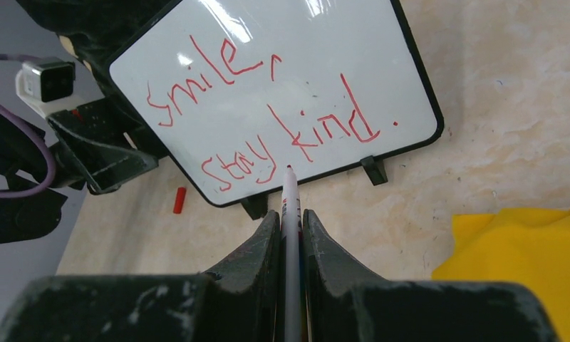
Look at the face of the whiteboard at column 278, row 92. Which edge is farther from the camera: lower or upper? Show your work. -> Normal (right, down, forward): x=-0.35, y=0.55, z=-0.75
Result: lower
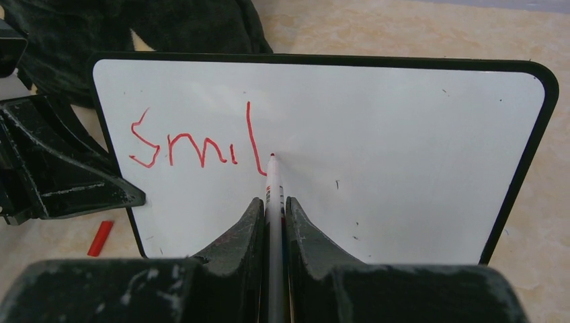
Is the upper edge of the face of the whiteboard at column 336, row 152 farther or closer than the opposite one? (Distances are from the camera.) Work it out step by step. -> Normal (right, down, forward): x=-0.25, y=0.43, z=-0.87
Result: closer
